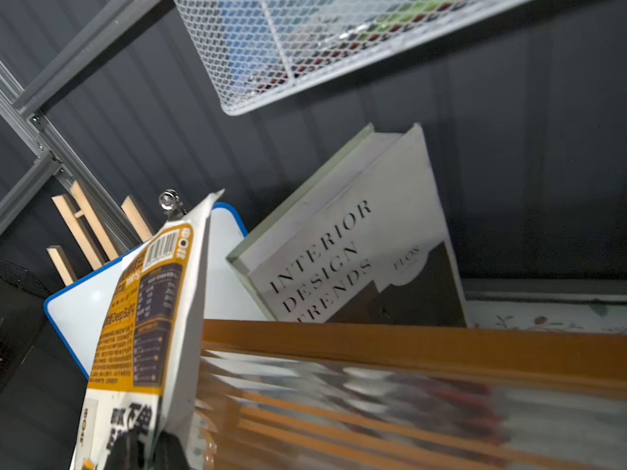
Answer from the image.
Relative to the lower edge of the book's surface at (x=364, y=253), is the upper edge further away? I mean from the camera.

nope

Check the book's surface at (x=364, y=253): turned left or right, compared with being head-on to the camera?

right

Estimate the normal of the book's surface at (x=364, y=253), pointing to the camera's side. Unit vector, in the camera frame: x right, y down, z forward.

(0.60, 0.30, -0.74)

